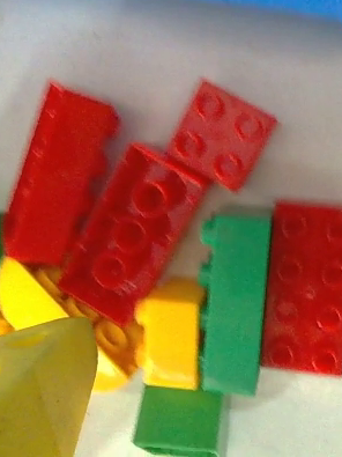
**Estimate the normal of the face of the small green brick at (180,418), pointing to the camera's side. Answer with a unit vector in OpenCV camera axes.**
[-0.21, -0.53, -0.82]

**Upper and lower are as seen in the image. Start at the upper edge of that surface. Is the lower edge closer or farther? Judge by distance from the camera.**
Closer

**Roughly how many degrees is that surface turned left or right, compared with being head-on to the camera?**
12° left

